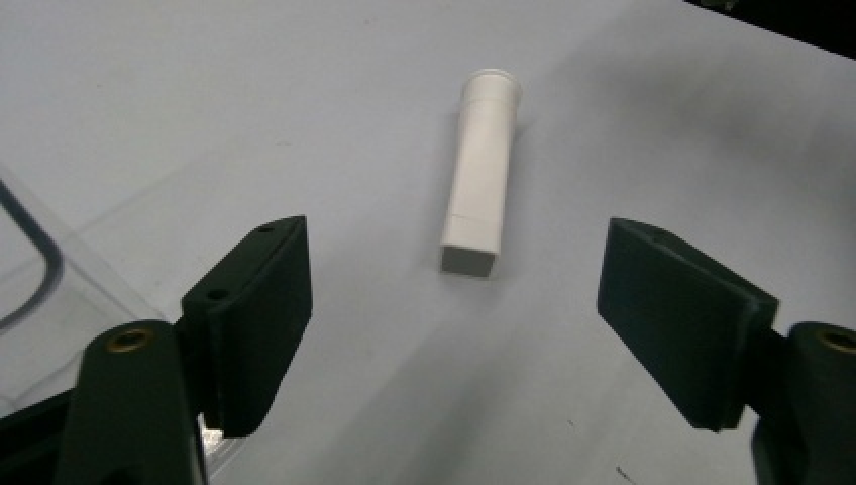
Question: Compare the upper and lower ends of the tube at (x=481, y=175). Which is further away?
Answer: upper

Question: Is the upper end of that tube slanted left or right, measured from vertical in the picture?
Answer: right

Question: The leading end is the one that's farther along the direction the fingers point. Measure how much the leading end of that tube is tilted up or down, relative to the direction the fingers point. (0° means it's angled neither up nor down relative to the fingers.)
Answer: 42° up

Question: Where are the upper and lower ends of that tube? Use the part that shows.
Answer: (x=499, y=69) and (x=463, y=274)

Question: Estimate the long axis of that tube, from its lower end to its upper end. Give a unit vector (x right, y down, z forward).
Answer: [0.19, -0.84, 0.50]

